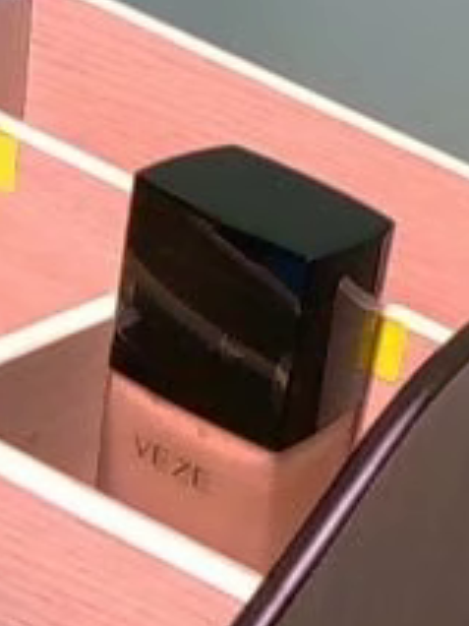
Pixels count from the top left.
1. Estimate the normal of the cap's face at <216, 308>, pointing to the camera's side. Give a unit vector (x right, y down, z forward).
[-0.60, 0.33, -0.73]
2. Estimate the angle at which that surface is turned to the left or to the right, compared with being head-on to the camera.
40 deg left.
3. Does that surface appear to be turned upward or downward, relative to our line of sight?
Down.
